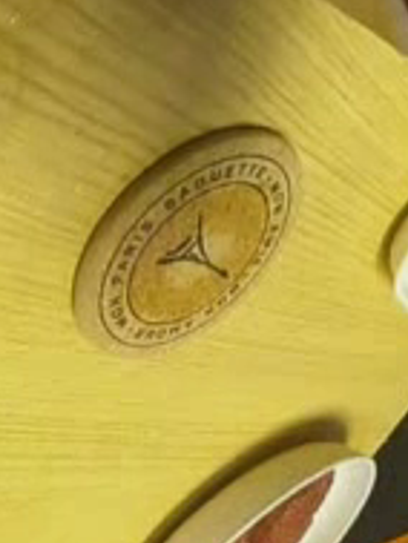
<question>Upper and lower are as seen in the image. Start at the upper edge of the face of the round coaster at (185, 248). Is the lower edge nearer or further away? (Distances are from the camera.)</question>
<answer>further away</answer>
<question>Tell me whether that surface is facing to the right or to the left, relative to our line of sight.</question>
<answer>to the right</answer>
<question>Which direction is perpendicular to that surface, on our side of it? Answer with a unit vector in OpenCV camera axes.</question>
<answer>(0.66, 0.53, -0.53)</answer>
